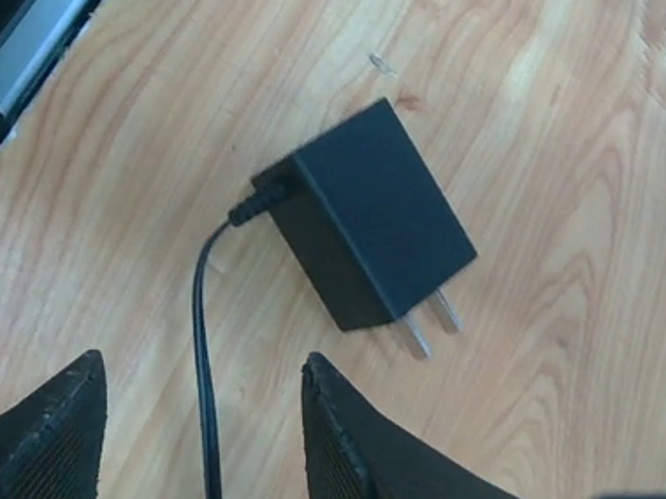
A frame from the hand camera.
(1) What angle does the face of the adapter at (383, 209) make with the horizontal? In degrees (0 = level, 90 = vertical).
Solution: 1 deg
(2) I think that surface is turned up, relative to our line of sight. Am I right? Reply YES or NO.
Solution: YES
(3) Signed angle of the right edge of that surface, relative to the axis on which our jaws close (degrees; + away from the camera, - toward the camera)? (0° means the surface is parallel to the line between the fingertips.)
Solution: 23
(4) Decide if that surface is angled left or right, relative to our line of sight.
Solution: right
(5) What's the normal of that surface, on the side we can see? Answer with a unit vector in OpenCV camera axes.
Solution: (0.50, -0.18, -0.85)
